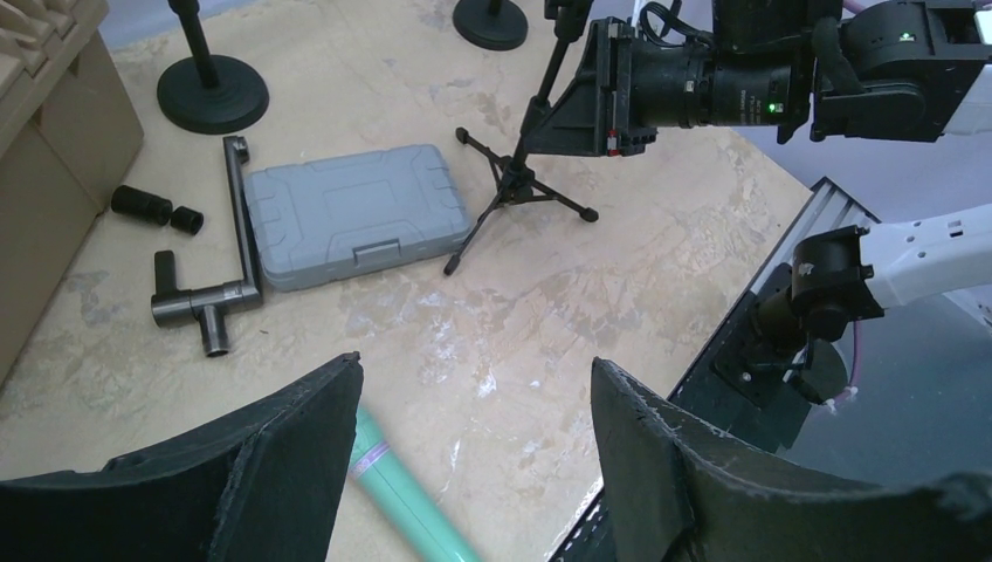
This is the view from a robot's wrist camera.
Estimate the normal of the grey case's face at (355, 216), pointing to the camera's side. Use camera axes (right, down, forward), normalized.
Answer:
x=0.22, y=-0.45, z=-0.86
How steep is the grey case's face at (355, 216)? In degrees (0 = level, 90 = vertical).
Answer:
1°
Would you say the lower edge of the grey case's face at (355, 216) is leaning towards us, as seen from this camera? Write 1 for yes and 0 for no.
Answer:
1
